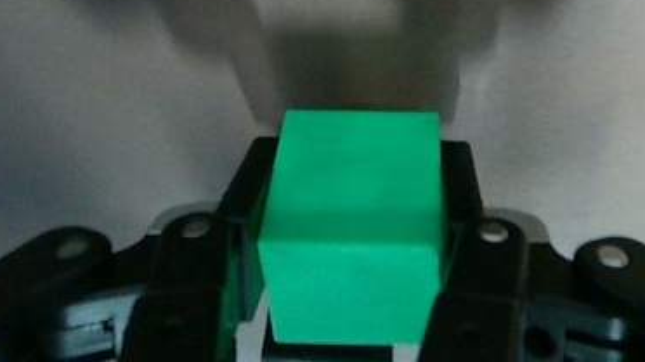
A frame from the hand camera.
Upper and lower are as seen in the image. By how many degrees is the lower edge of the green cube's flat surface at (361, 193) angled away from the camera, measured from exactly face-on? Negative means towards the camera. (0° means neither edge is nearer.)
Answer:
-38
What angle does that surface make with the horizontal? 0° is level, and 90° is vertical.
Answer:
89 deg
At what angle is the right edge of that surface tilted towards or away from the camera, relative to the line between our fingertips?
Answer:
3 deg away from the camera
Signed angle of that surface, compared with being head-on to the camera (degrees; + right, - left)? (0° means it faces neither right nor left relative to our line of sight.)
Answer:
0
